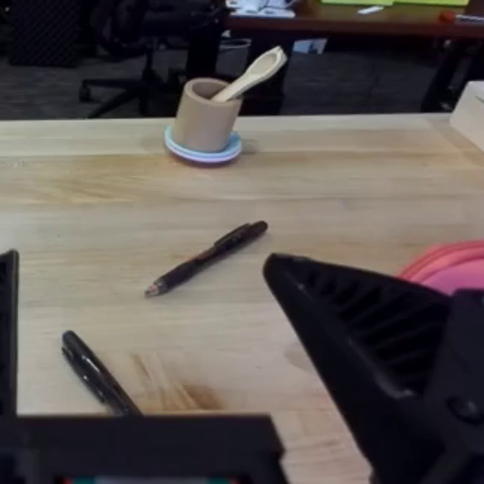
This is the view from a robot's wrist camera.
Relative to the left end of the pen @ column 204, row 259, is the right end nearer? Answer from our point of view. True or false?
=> False
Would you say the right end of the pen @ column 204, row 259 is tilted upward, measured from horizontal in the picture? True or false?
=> True
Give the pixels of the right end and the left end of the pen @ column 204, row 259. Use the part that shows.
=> column 264, row 221 and column 146, row 295
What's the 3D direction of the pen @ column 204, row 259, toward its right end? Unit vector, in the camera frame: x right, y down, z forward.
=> x=0.56, y=-0.38, z=0.74
